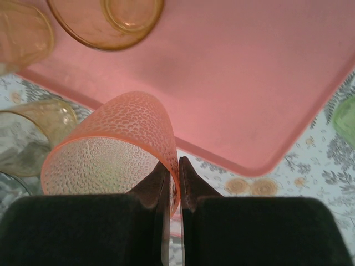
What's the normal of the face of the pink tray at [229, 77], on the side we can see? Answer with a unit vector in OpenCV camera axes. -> [-0.02, 0.41, -0.91]
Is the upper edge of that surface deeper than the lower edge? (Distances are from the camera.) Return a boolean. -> false
